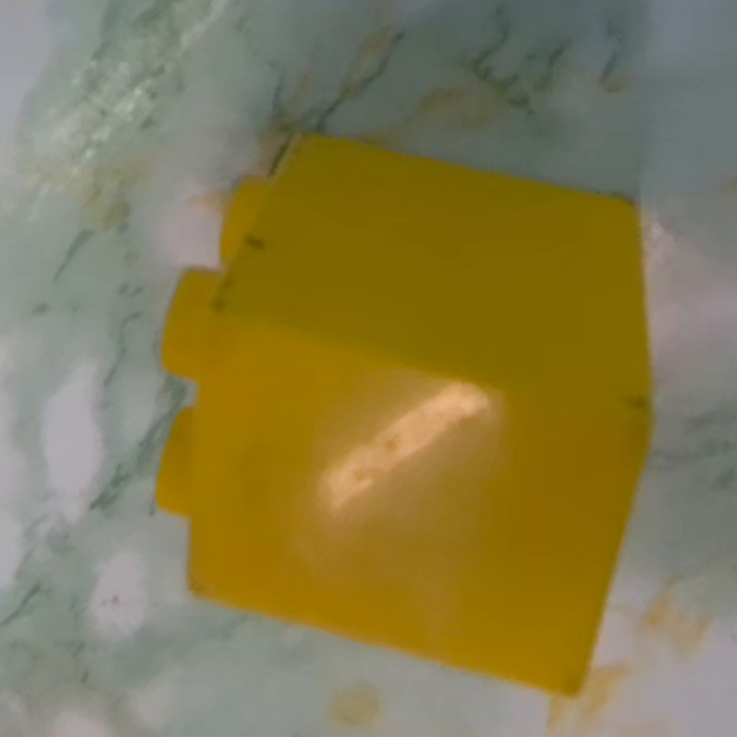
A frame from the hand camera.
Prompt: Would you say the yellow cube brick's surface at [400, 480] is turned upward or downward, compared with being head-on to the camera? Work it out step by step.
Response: Normal (right, down, forward): [-0.19, 0.61, -0.77]
Result: Downward.

